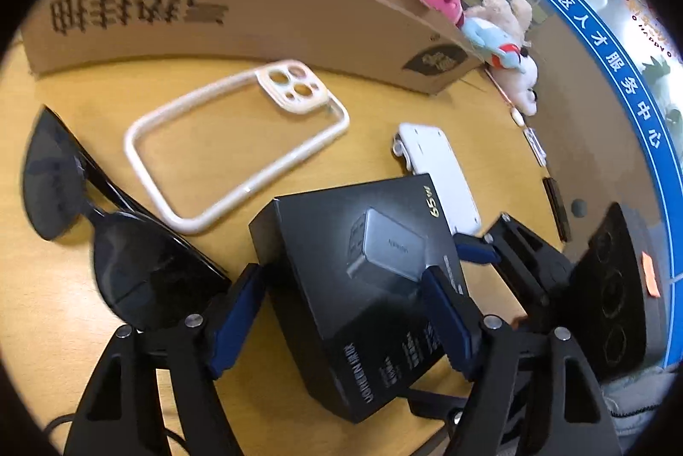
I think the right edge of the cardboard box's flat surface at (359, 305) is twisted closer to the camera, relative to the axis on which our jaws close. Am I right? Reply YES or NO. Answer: NO
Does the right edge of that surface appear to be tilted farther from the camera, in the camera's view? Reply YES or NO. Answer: YES
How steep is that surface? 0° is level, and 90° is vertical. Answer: 5 degrees.
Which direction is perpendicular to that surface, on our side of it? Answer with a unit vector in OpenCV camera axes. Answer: (0.53, -0.20, -0.83)
